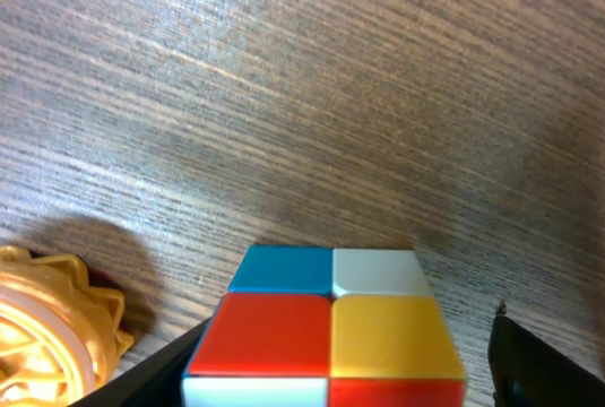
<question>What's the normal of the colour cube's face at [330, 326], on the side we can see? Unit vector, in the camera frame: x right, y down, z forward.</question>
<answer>(-0.01, -0.93, -0.36)</answer>
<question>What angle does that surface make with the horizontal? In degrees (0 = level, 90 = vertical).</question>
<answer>88 deg</answer>
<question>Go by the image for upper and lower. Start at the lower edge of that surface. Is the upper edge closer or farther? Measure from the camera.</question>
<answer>farther</answer>
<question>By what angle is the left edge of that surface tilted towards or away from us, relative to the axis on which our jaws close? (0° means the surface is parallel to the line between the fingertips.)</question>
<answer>2 deg towards us</answer>
